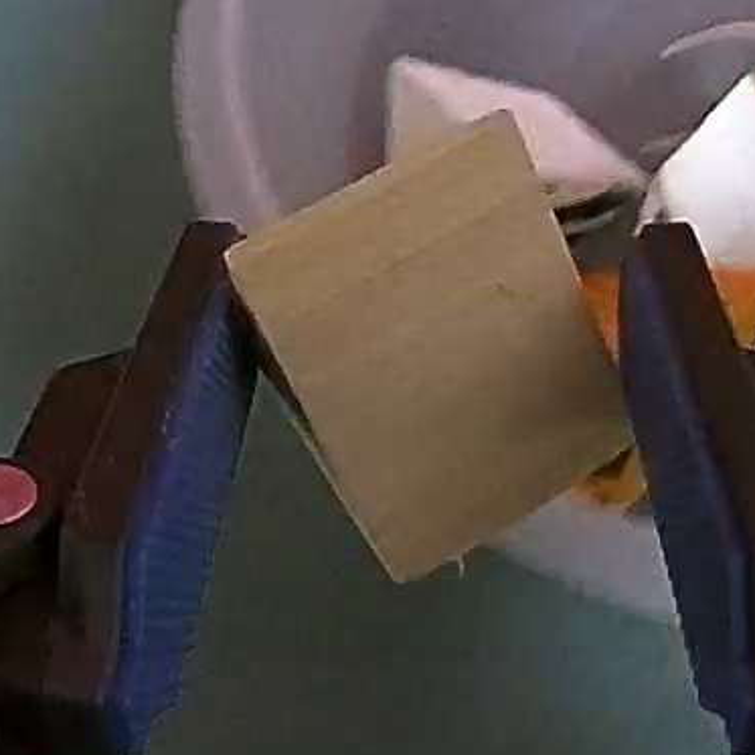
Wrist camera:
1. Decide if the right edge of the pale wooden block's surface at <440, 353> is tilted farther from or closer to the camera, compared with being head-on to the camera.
farther
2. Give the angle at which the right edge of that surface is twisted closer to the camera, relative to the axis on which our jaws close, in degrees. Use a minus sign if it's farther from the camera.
-14
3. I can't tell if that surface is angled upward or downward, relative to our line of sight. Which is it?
down
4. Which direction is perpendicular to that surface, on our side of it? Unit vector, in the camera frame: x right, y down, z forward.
(0.20, 0.24, -0.95)
